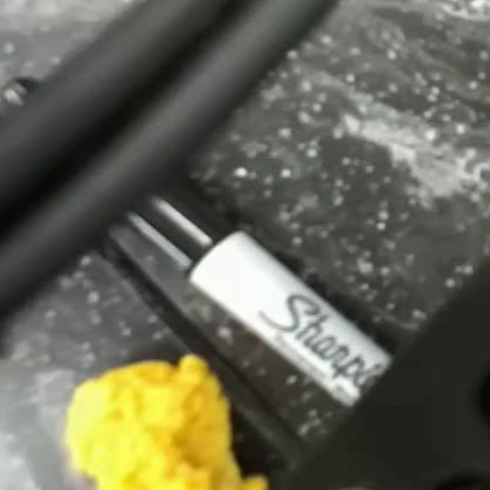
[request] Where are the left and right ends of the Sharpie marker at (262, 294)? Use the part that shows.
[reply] (146, 199) and (371, 383)
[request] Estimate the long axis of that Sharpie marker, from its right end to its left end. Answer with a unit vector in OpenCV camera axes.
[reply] (-0.71, -0.65, 0.25)
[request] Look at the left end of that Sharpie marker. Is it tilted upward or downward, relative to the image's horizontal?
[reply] Up.
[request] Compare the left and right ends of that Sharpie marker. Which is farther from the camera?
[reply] Left.
